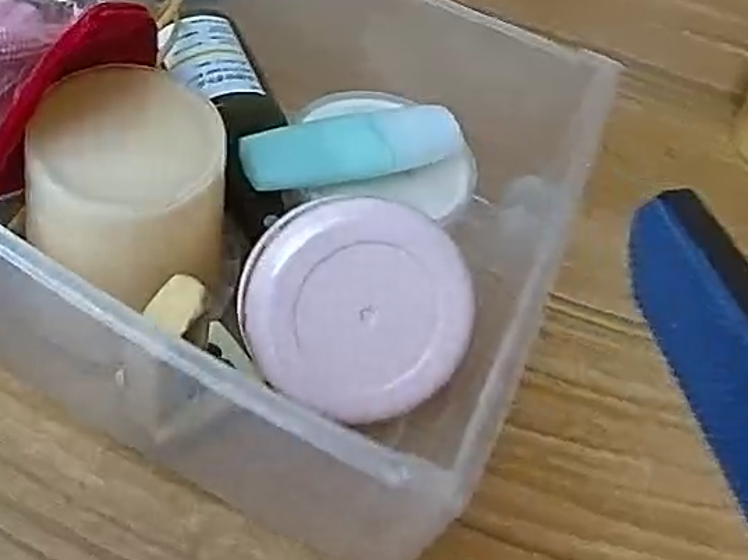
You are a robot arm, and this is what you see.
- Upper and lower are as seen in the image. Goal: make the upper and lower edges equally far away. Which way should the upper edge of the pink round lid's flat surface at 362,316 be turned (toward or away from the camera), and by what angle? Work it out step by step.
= Normal (right, down, forward): x=0.26, y=0.10, z=-0.96
Result: turn it 8 deg away from the camera
